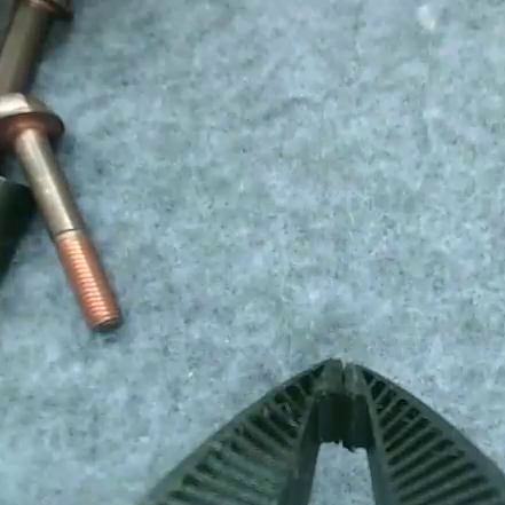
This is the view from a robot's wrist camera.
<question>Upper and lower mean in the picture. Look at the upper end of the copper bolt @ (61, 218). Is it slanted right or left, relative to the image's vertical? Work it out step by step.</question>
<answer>Ends: upper (10, 94); lower (108, 329)
Result: left</answer>
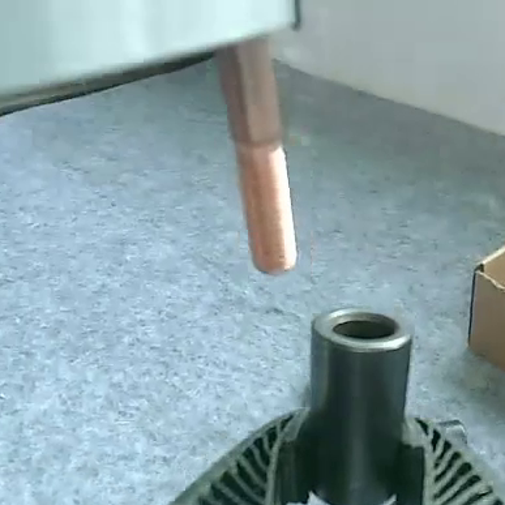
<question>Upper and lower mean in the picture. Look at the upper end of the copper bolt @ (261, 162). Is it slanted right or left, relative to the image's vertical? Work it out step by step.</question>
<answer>Ends: upper (242, 39); lower (279, 272)
Result: left</answer>
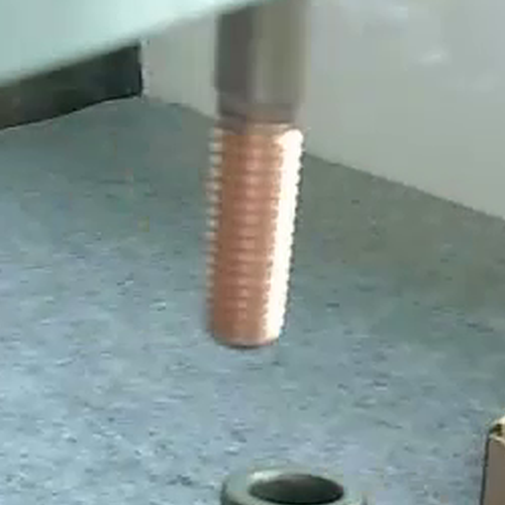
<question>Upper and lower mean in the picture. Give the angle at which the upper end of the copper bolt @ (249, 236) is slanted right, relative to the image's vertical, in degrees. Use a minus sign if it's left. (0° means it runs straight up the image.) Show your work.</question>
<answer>Ends: upper (257, 120); lower (241, 347)
Result: 4</answer>
